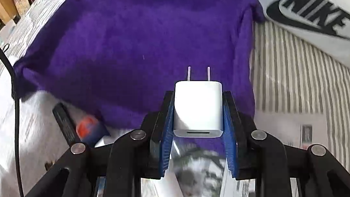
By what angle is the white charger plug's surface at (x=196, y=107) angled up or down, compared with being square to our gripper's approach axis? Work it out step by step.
Normal (right, down, forward): (-0.16, -0.23, -0.96)
Fingers: (0.11, -0.50, 0.86)
Result: up by 43 deg
